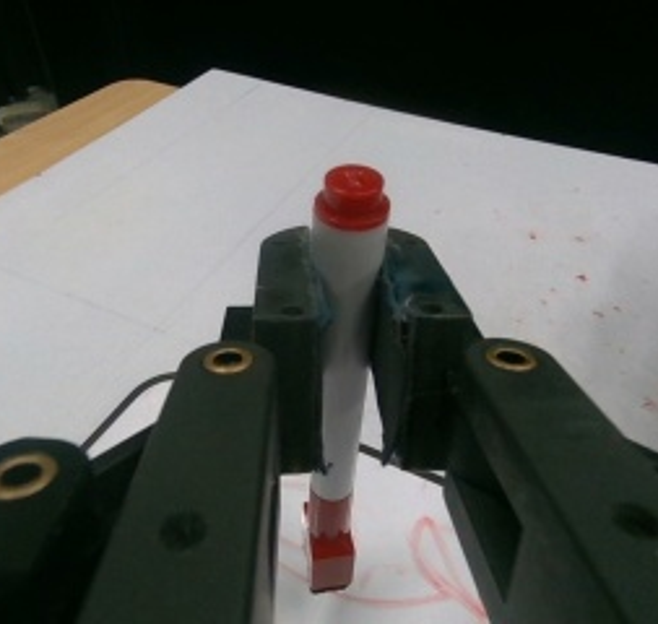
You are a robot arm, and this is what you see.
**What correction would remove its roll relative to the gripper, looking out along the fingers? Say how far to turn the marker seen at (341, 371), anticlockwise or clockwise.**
Turn it 2° anticlockwise.

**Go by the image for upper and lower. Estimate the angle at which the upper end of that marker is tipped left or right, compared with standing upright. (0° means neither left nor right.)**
1° left.

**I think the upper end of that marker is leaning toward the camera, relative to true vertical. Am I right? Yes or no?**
No.

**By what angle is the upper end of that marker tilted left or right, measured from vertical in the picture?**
4° right.

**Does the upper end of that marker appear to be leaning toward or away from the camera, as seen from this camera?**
Toward.

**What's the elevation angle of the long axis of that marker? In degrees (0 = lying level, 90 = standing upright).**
75°.

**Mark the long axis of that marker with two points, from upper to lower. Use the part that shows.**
(356, 164) and (325, 592)

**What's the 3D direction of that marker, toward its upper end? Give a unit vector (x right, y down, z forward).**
x=0.05, y=-0.88, z=-0.46

